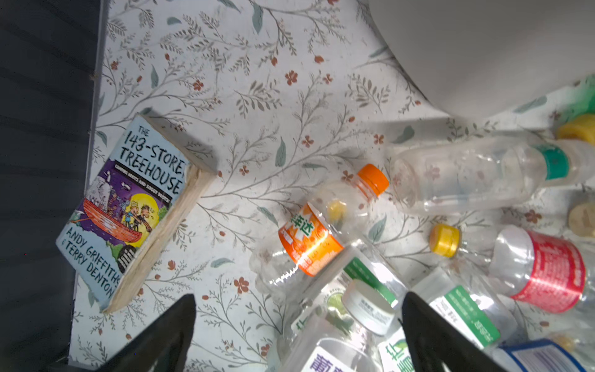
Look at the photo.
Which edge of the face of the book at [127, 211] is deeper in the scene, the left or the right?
Left.
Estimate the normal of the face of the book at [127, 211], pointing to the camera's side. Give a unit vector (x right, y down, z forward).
[-0.23, -0.12, -0.97]
